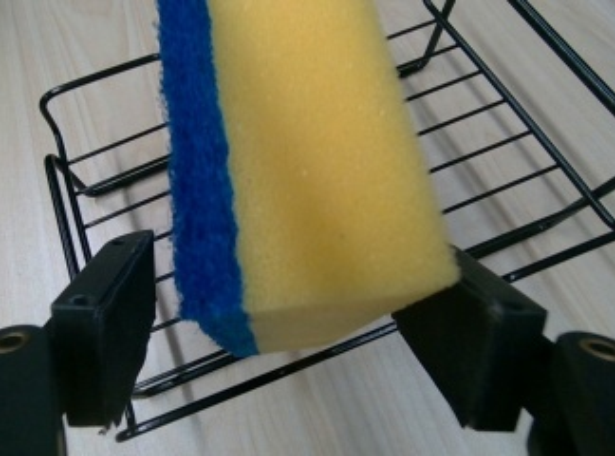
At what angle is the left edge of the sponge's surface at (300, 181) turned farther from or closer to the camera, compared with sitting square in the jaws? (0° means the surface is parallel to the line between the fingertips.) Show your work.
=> Normal (right, down, forward): x=0.09, y=-0.33, z=-0.94
Line between the fingertips: x=0.98, y=0.01, z=0.18
Result: Farther from the camera by 5°.
